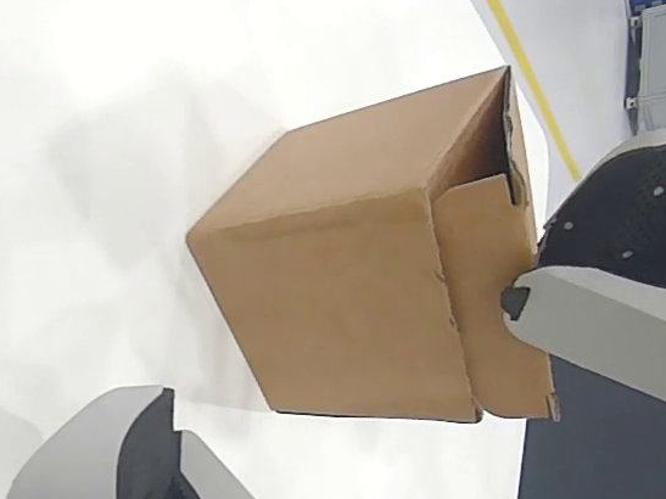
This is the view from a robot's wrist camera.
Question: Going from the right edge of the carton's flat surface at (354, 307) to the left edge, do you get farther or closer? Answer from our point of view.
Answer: farther

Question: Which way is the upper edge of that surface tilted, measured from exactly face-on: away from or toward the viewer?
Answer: toward

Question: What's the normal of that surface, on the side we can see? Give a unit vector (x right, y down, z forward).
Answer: [-0.34, 0.50, -0.79]

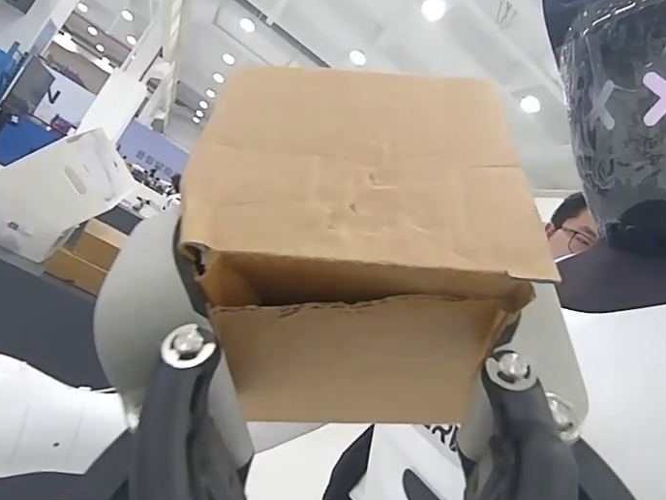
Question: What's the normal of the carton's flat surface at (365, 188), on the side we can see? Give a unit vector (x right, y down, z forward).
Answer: [0.02, -0.63, -0.77]

